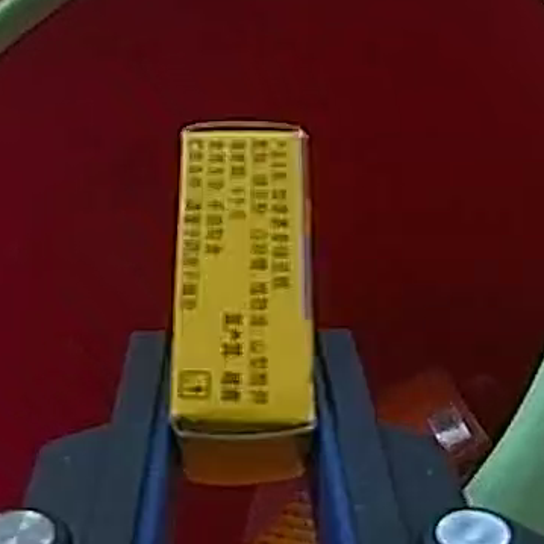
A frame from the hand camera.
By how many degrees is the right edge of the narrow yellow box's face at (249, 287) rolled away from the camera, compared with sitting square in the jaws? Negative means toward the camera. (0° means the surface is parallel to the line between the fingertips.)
-2

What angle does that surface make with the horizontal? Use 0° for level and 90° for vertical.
26°

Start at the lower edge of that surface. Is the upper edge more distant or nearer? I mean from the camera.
more distant

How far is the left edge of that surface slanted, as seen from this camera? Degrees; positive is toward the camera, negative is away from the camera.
-1

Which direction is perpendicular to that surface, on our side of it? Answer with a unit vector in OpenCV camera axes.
(0.01, -0.54, -0.84)

